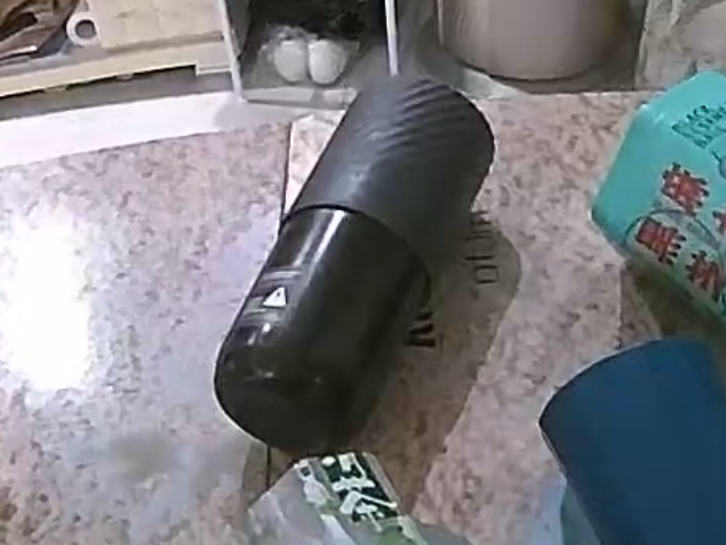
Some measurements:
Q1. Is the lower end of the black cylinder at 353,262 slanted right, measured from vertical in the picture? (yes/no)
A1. no

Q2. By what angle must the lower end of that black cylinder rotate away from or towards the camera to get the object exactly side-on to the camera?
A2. turn it away from the camera by 33 degrees

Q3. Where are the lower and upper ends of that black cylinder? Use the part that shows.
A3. 261,440 and 450,87

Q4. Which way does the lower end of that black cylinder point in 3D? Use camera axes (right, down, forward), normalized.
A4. (-0.40, 0.76, -0.51)

